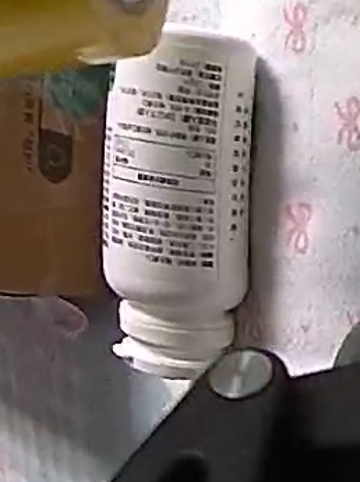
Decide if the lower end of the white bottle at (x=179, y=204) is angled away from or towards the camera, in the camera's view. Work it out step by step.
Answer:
Ends: lower (x=178, y=381); upper (x=196, y=29)
Axis, upper to lower (right, down, forward): x=-0.09, y=0.98, z=0.19
Result: away from the camera
